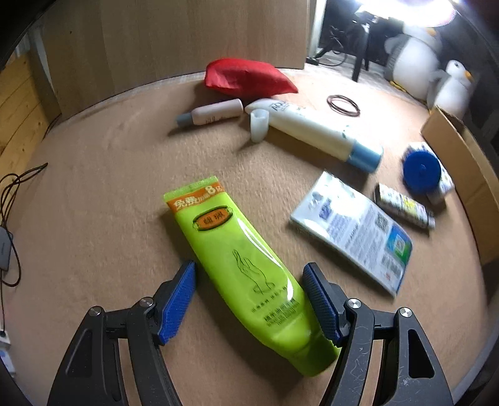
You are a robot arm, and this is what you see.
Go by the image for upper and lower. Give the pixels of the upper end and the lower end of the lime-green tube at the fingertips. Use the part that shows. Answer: [185, 179] and [325, 370]
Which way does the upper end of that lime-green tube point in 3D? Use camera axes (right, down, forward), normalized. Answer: [-0.57, -0.68, 0.47]
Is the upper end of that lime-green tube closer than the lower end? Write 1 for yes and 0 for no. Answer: 0
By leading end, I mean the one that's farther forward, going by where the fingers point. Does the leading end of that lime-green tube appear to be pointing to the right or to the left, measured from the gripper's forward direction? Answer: Left.
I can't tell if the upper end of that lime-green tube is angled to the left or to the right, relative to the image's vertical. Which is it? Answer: Left.
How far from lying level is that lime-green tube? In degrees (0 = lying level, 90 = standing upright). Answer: 4°.
